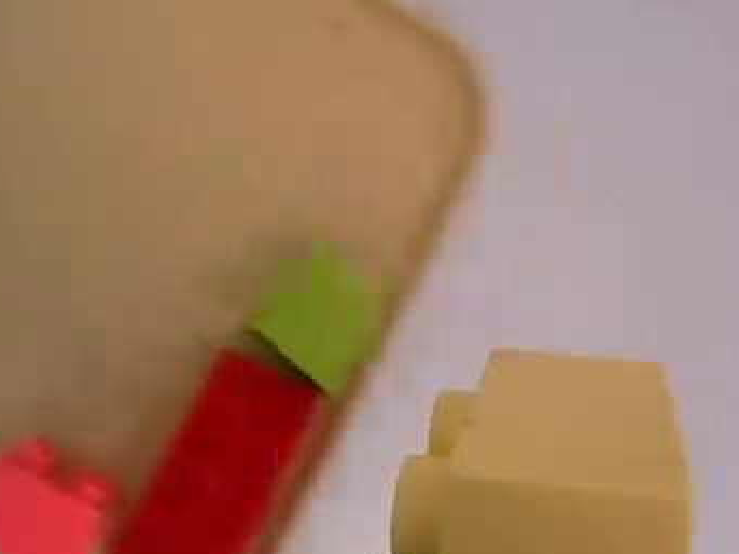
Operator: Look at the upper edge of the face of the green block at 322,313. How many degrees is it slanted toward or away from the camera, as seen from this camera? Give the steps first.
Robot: Normal (right, down, forward): x=0.15, y=-0.15, z=-0.98
Result: away from the camera by 6°
